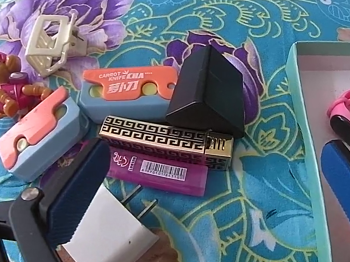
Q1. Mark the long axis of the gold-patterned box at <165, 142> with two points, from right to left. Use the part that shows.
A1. <232, 155> and <100, 125>

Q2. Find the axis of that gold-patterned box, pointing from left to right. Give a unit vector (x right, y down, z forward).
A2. (0.97, 0.20, -0.15)

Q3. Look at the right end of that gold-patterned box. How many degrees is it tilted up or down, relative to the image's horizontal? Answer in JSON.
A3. {"direction": "down", "degrees": 13}

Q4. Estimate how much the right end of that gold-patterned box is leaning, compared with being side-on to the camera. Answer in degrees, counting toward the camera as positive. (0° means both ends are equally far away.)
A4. 11

